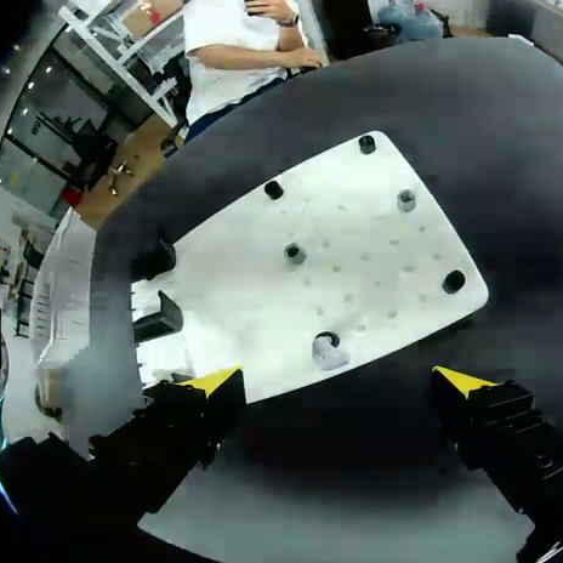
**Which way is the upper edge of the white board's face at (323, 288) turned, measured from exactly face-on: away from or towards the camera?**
away

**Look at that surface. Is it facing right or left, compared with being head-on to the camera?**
left

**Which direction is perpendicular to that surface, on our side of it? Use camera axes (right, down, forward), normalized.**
x=-0.45, y=-0.26, z=-0.86

